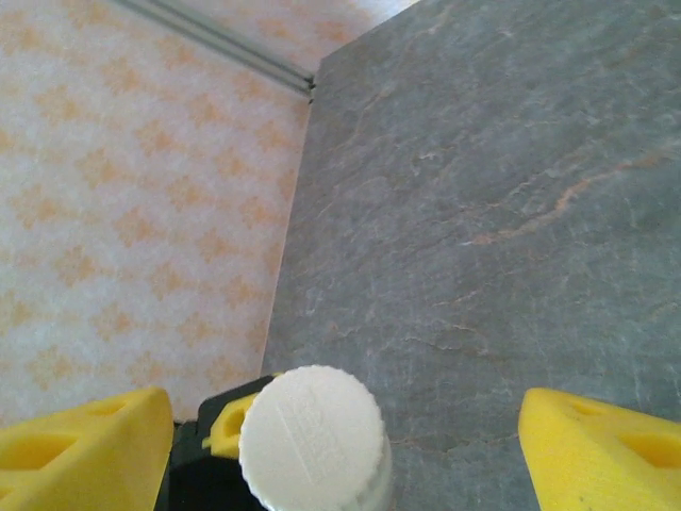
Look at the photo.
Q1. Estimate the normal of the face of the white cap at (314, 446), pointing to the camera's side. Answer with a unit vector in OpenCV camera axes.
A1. (-0.10, -0.63, -0.77)

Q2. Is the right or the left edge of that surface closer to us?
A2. right

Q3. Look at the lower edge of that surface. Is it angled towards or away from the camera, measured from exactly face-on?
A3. towards

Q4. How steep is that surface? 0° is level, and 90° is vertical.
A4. 50°

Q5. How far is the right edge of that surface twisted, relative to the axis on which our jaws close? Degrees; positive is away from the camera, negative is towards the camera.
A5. -5

